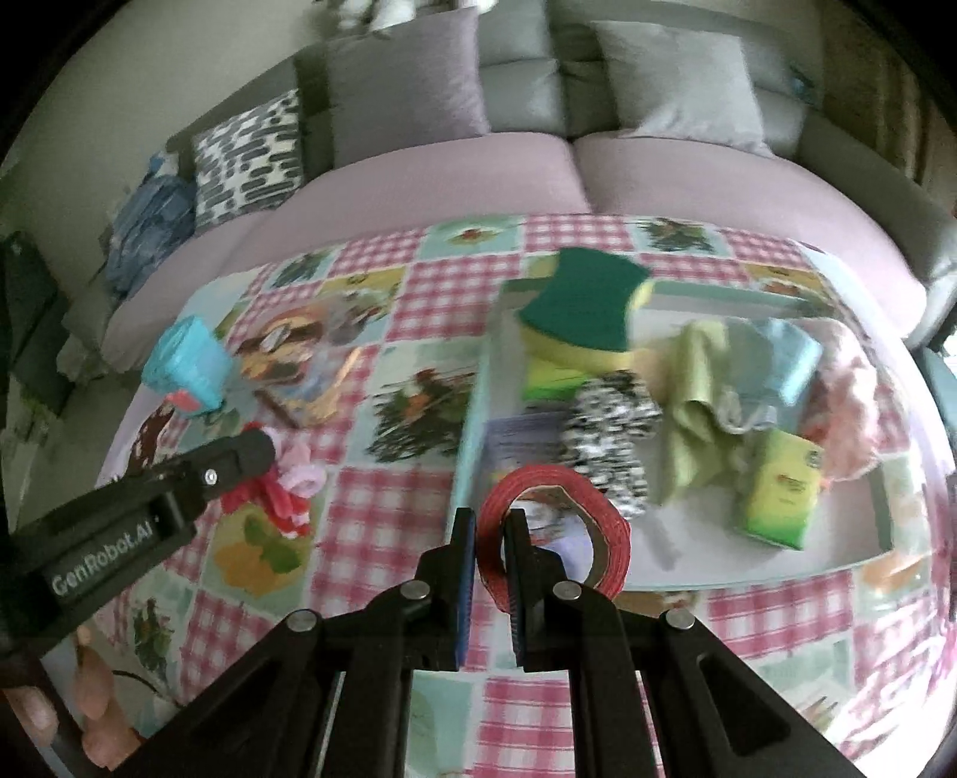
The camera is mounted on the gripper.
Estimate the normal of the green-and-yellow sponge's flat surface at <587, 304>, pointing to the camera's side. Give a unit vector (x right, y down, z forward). x=-0.14, y=-0.53, z=-0.83
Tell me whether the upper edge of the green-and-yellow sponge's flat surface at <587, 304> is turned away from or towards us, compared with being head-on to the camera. away from us
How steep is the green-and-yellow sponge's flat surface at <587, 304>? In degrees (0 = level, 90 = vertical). 6 degrees
